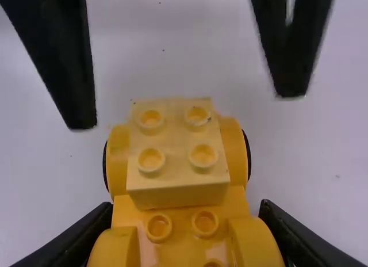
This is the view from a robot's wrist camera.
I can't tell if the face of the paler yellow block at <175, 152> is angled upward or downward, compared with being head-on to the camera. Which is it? Up.
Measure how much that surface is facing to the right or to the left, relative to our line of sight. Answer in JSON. {"direction": "left", "degrees": 6}
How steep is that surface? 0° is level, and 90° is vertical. 10 deg.
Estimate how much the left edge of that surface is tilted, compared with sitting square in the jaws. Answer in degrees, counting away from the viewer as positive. 3
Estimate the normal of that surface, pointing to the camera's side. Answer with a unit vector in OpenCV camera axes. x=-0.06, y=-0.49, z=-0.87
